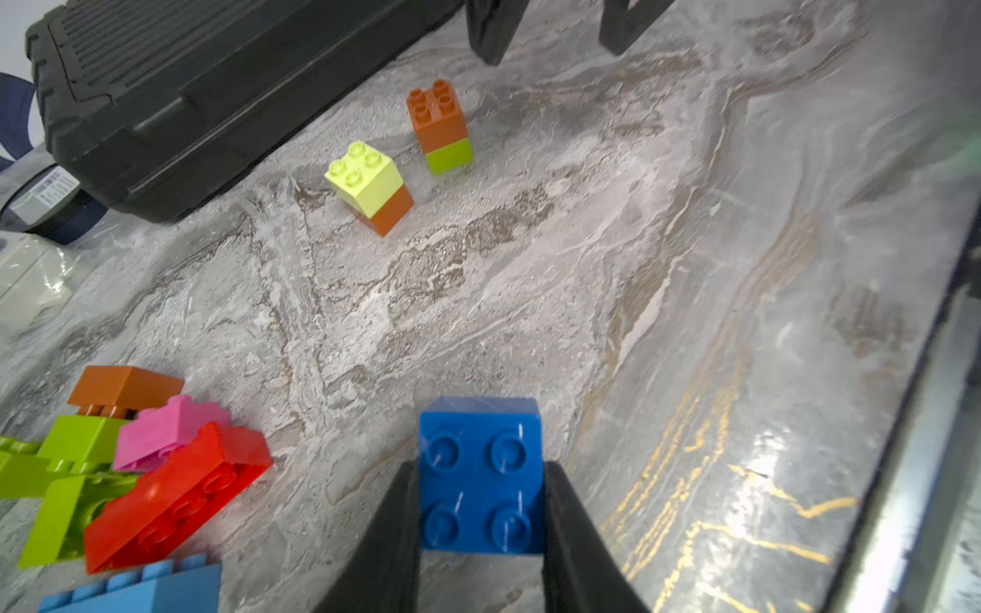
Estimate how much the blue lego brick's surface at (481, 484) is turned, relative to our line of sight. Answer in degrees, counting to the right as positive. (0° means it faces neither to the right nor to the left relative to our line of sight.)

-6

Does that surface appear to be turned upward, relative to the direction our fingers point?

Yes

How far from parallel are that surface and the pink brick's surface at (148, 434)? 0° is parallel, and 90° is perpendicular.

20°

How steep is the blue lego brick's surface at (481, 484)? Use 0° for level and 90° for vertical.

20°

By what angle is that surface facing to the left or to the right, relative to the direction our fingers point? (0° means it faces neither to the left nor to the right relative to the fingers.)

Left by 6°

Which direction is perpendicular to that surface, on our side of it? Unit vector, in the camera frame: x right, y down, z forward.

(-0.07, -0.09, -0.99)

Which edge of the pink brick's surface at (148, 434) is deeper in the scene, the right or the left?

Left

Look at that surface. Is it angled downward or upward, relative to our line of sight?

Up

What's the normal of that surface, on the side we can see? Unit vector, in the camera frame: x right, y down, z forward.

(-0.15, -0.42, -0.90)

